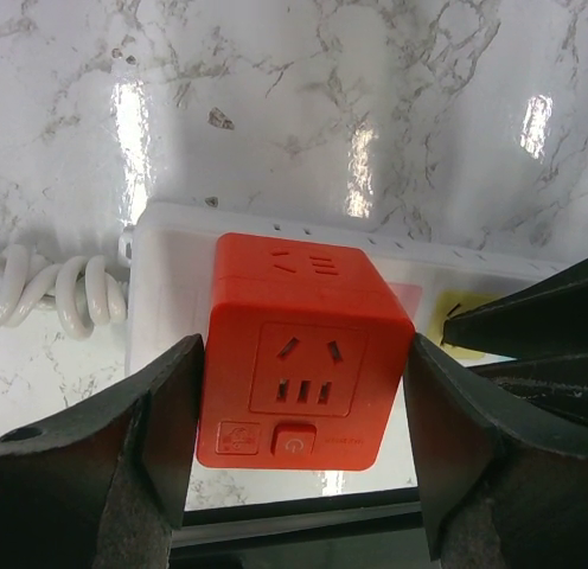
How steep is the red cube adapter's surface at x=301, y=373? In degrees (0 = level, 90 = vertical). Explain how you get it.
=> Normal (right, down, forward): [0.13, 0.38, -0.92]
Up: [0.14, 0.41, -0.90]
Result: 2°
